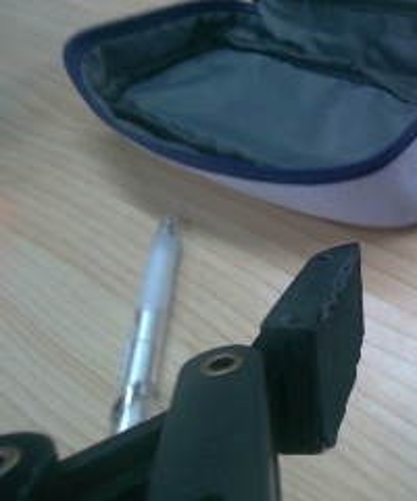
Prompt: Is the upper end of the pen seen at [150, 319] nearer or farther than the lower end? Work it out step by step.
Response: Ends: upper [170, 217]; lower [129, 430]
Axis, lower to upper (right, down, forward): [0.08, -0.76, 0.64]
Result: farther

